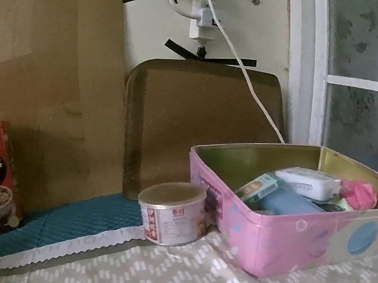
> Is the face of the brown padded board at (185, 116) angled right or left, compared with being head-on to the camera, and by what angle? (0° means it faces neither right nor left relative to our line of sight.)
Right by 15 degrees
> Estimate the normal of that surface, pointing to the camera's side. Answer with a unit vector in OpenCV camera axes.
x=0.26, y=0.11, z=-0.96
